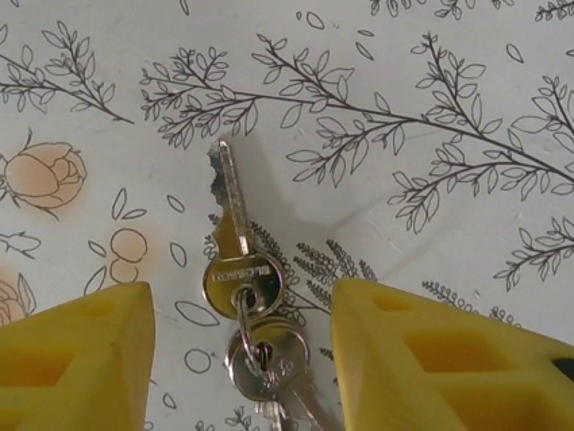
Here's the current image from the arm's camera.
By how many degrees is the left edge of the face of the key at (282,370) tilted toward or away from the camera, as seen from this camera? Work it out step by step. Normal (right, down, forward): [0.15, 0.20, -0.97]
Result: Toward by 9 deg.
